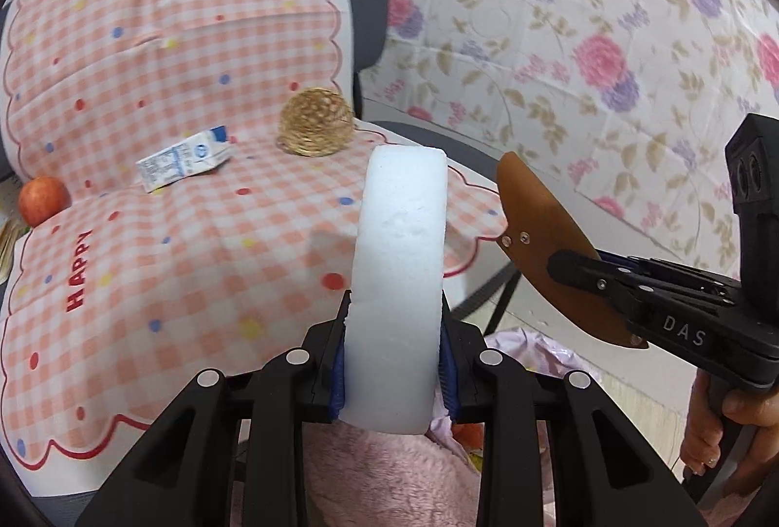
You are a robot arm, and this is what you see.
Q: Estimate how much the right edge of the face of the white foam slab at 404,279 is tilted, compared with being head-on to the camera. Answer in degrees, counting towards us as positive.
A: -3
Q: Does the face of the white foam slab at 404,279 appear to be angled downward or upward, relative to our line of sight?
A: upward
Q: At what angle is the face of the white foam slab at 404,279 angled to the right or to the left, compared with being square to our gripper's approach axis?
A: 0 degrees
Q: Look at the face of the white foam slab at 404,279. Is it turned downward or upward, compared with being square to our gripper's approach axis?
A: upward
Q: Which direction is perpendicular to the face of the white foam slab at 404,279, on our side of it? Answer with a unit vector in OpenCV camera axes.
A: [0.01, -0.22, -0.98]
